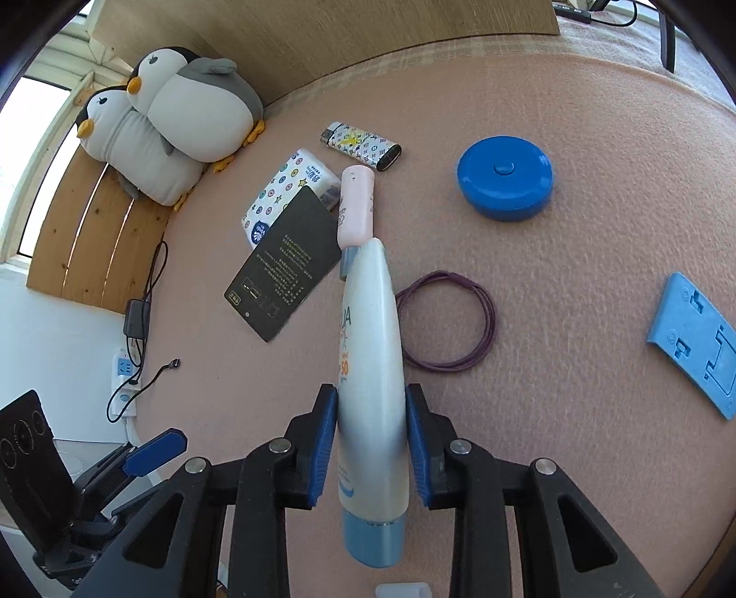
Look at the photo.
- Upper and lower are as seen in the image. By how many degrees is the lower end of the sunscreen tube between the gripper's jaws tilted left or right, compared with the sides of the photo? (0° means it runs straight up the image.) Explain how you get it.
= Ends: lower (375, 567); upper (368, 238)
Result: Right by 1 degree.
